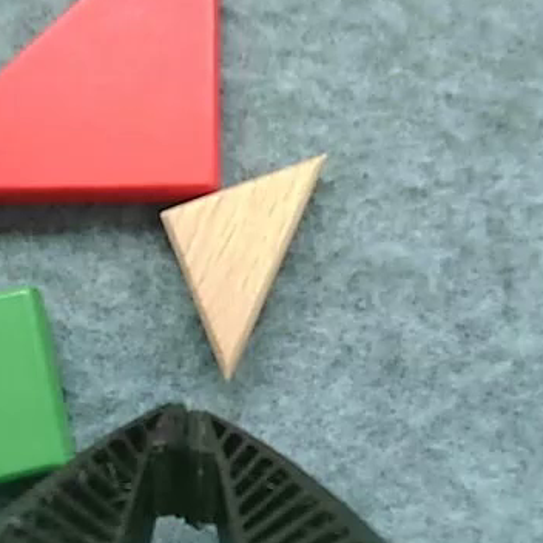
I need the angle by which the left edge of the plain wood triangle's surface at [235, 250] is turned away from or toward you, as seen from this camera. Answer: 0 deg
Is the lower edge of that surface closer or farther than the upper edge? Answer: closer
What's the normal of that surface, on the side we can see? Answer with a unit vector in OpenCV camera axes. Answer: x=0.05, y=-0.18, z=-0.98
